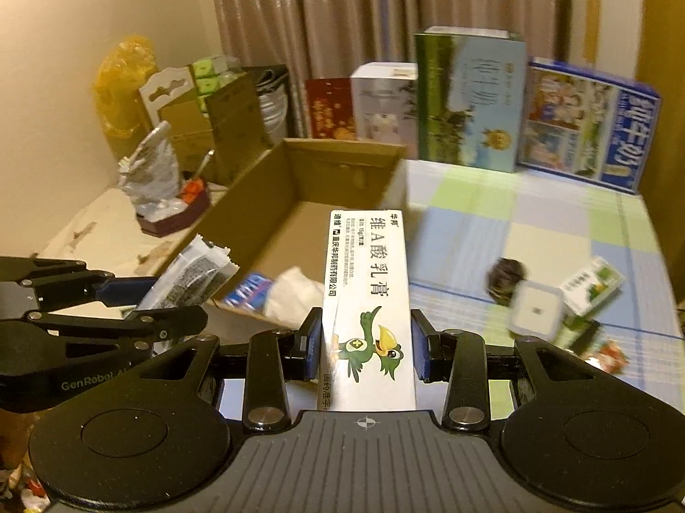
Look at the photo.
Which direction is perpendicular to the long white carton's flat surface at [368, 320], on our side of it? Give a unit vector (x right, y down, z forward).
(-0.11, -0.60, -0.79)
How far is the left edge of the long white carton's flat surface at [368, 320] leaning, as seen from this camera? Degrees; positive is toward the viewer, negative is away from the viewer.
-3
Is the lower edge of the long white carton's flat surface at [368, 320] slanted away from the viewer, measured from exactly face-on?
No.
